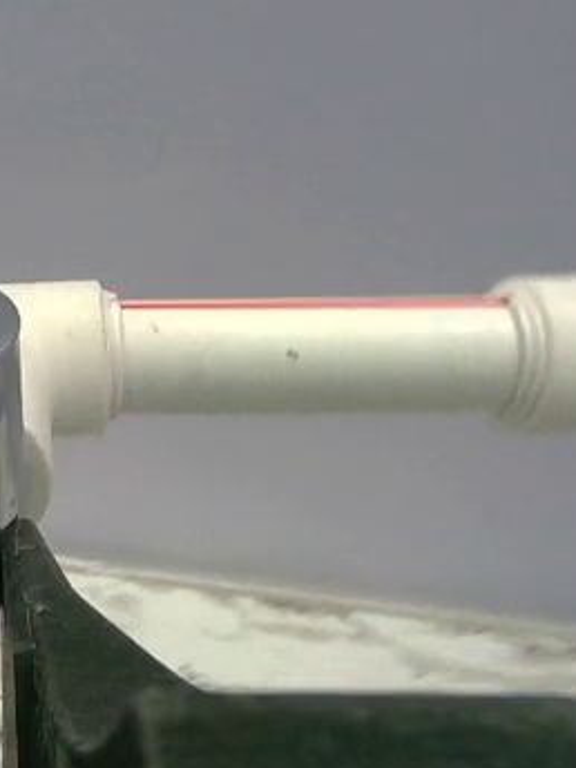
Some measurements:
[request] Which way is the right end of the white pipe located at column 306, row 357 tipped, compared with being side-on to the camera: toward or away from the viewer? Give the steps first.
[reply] Ends: right column 519, row 352; left column 121, row 362
Axis, left to right (right, down, forward): [0.96, -0.02, 0.27]
Result: away from the viewer
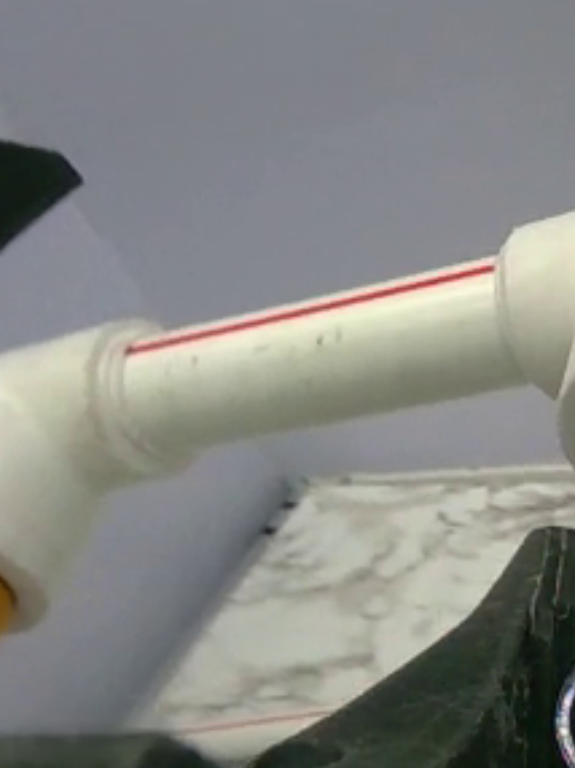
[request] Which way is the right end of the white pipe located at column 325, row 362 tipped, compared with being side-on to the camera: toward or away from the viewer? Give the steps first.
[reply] Ends: right column 507, row 322; left column 124, row 407
Axis, left to right (right, down, forward): [0.83, -0.20, -0.53]
Result: toward the viewer
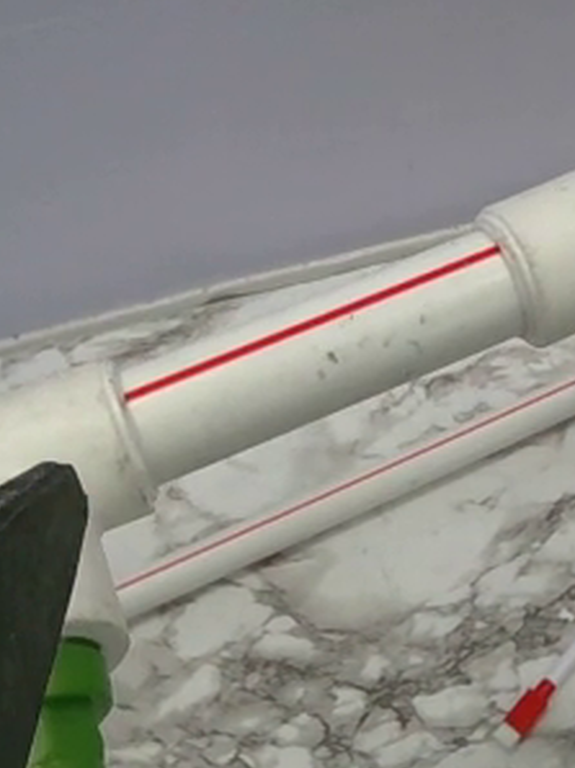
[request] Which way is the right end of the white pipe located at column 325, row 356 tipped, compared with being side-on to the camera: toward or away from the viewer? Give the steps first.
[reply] Ends: right column 513, row 283; left column 132, row 432
Axis, left to right (right, down, forward): [0.92, -0.37, 0.11]
Result: away from the viewer
